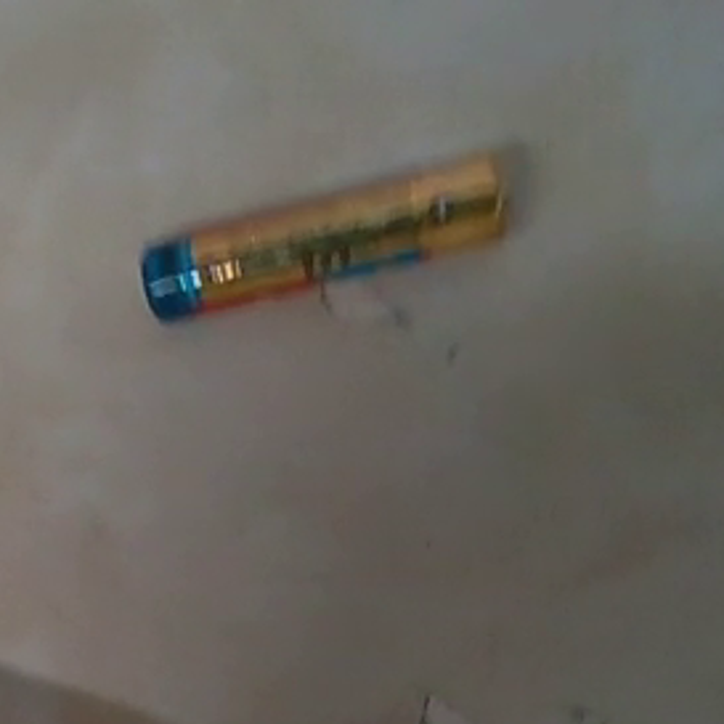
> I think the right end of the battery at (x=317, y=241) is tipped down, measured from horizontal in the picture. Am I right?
No.
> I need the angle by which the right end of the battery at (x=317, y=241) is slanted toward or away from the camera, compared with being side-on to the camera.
Toward by 2°.
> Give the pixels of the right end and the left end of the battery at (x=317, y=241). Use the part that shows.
(x=506, y=192) and (x=144, y=286)
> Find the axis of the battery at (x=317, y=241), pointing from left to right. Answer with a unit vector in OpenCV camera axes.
[0.98, -0.19, -0.01]
